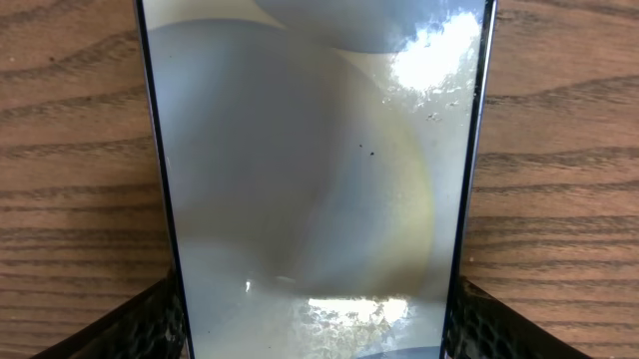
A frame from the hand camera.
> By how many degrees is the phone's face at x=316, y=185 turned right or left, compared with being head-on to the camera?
left by 2°
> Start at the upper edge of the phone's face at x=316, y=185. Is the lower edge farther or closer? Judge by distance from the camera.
farther
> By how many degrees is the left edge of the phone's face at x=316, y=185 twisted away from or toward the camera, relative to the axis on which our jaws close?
away from the camera by 1°
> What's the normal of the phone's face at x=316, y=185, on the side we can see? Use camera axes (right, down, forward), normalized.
(-0.02, 0.27, -0.96)
